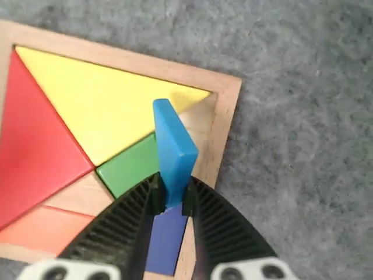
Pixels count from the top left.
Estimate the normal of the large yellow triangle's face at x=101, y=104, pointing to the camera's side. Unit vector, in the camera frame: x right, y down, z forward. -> x=0.01, y=0.16, z=-0.99
